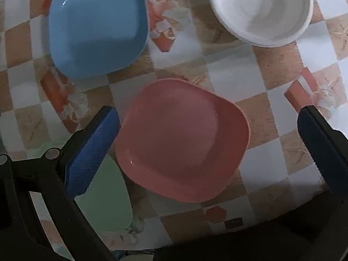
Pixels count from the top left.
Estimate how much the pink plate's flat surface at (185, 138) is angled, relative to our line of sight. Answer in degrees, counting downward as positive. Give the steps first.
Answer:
Normal (right, down, forward): x=-0.08, y=0.21, z=-0.97
Result: 15
